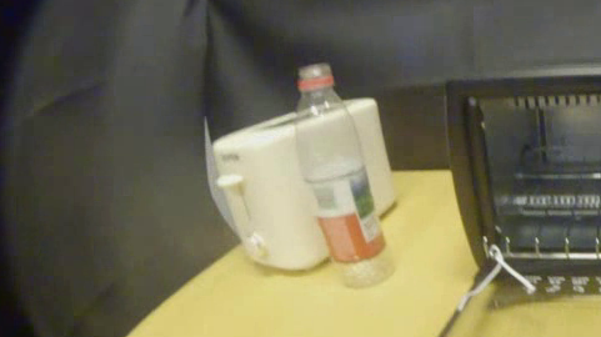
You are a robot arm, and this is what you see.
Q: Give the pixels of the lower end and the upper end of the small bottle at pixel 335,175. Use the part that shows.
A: 373,284 and 314,64
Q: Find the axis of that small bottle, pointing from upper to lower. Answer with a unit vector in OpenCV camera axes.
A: x=0.26, y=0.95, z=0.15
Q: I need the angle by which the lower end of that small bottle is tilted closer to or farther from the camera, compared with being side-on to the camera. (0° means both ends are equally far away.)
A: Farther by 12°.
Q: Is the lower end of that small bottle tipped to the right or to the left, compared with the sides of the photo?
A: Right.
